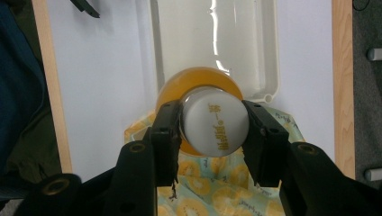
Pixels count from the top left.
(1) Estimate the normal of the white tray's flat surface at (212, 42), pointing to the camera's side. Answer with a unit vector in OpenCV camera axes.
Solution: (0.17, 0.06, -0.98)
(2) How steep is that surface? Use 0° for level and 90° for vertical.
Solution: 2 degrees
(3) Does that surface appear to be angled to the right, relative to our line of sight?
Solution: yes
